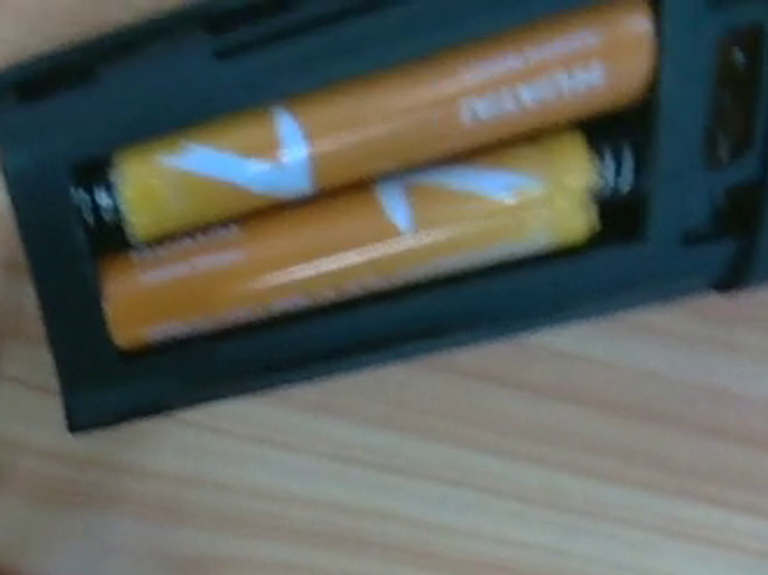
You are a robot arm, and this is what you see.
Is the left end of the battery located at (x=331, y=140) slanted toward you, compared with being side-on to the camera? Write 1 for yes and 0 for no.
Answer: 1
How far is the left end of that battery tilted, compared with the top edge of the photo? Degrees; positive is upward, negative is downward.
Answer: -16
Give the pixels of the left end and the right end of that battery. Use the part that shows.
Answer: (x=78, y=213) and (x=657, y=45)
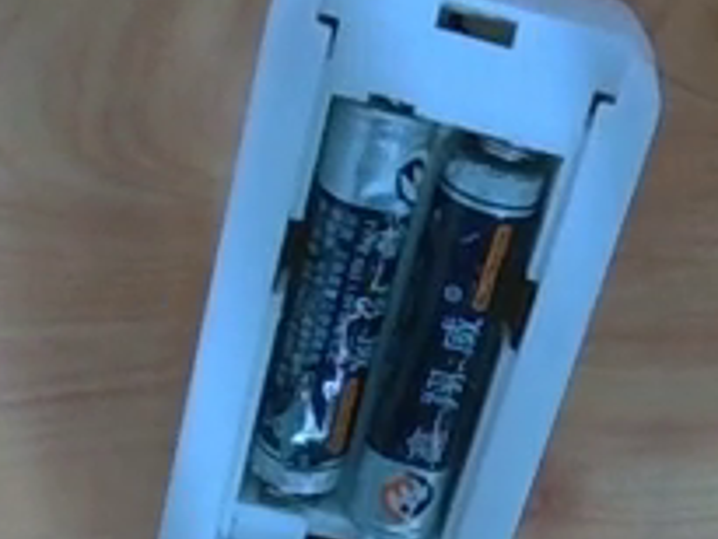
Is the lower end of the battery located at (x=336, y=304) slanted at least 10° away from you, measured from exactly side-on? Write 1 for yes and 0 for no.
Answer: 1
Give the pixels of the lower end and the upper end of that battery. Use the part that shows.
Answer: (x=286, y=500) and (x=388, y=106)
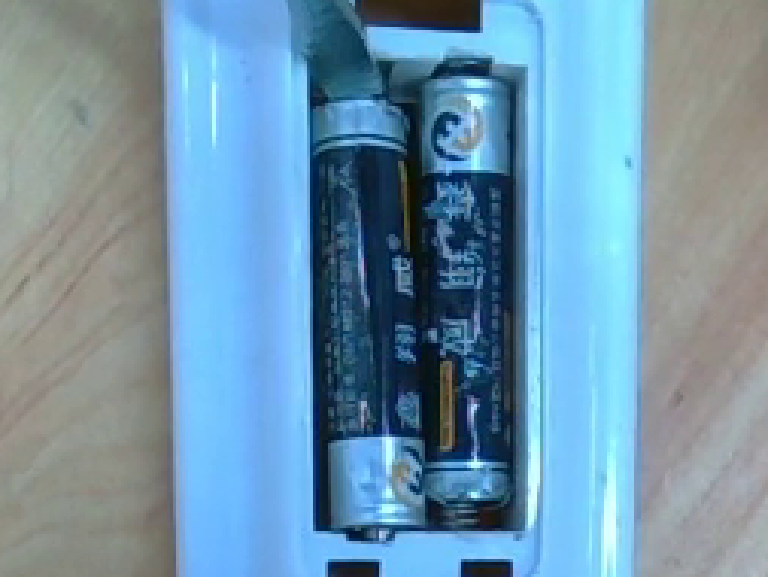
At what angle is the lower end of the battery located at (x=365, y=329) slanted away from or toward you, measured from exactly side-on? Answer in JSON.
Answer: {"direction": "toward", "degrees": 10}
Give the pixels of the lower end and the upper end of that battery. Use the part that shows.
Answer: (x=373, y=539) and (x=357, y=101)
